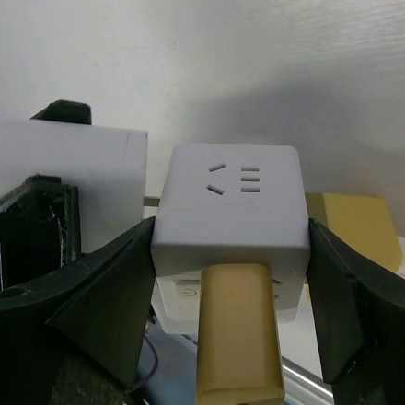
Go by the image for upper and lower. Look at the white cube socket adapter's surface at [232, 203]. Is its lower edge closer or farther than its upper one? Closer.
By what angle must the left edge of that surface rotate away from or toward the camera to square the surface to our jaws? Turn it 3 degrees away from the camera.
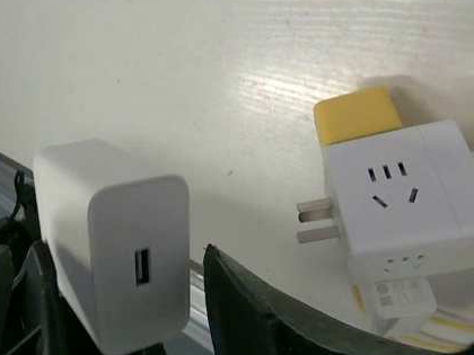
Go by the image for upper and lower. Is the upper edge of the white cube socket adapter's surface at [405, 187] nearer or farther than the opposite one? Farther.
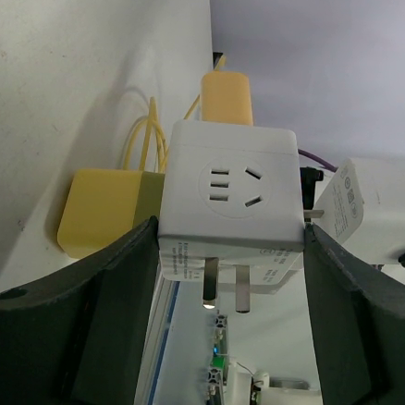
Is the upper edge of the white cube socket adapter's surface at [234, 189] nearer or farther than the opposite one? Farther.
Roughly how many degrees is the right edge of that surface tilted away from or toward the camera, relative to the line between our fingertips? 8 degrees away.
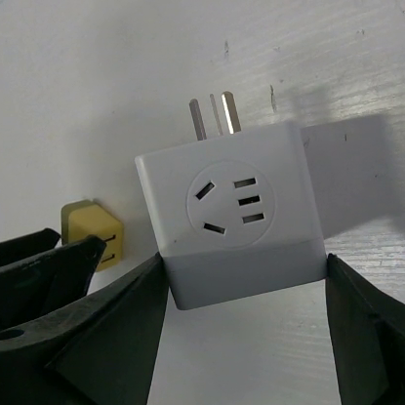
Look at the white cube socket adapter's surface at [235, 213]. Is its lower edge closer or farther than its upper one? Farther.
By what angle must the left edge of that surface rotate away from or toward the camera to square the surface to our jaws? Turn it 2 degrees away from the camera.
